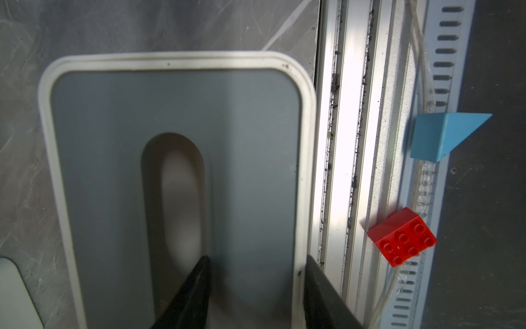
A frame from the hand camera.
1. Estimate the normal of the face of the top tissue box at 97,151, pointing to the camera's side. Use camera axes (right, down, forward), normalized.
(-0.05, 0.15, -0.99)
